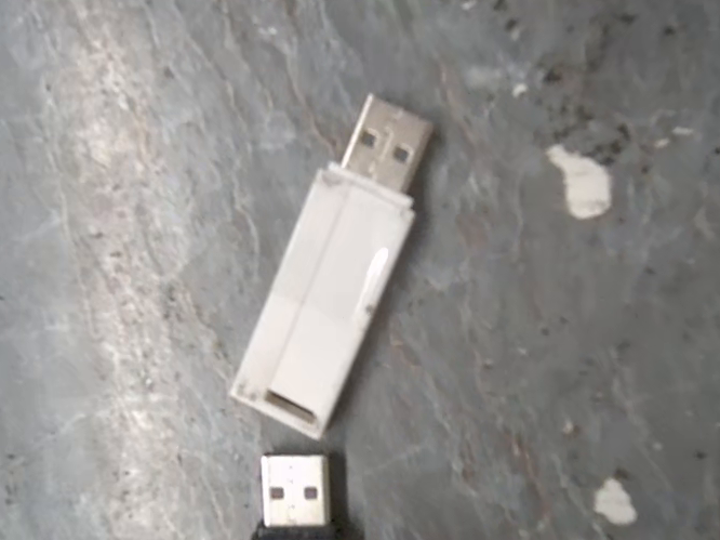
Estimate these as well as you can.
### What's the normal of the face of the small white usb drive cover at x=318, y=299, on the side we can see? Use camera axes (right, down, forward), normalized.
x=-0.04, y=-0.02, z=-1.00

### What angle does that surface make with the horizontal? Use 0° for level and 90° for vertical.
2°

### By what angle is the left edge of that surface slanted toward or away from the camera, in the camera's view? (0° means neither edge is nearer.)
6° away

